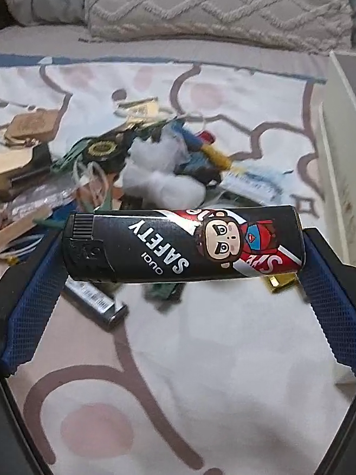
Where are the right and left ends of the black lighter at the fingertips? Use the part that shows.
<303, 237> and <62, 246>

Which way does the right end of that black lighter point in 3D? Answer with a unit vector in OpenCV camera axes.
x=1.00, y=-0.03, z=0.00

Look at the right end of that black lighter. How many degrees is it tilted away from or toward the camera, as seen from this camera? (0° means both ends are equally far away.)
Away from the camera by 1 deg.

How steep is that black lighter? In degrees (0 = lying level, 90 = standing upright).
0 deg.

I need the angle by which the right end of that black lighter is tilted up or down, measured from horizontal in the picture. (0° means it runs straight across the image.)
Up by 2 deg.

